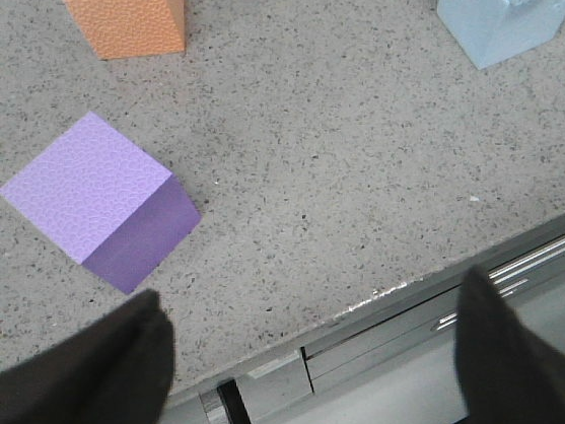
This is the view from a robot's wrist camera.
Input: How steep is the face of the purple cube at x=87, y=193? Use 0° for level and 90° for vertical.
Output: 0 degrees
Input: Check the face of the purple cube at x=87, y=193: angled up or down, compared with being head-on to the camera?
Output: up
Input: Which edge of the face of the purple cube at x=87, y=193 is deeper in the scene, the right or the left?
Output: left
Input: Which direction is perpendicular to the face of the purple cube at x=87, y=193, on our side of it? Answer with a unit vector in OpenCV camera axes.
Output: (-0.09, -0.39, -0.92)
